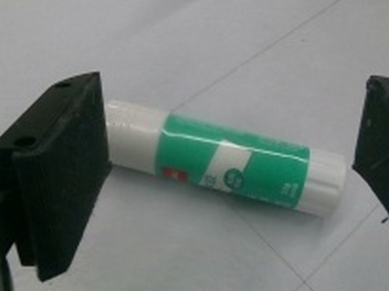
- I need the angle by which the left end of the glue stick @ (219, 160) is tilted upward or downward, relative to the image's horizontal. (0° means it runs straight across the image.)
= 14° upward
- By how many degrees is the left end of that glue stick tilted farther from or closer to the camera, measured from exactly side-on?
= 3° farther from the camera
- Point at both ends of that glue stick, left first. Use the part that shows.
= (100, 129) and (341, 190)
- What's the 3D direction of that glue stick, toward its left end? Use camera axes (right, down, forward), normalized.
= [-0.96, -0.24, 0.12]
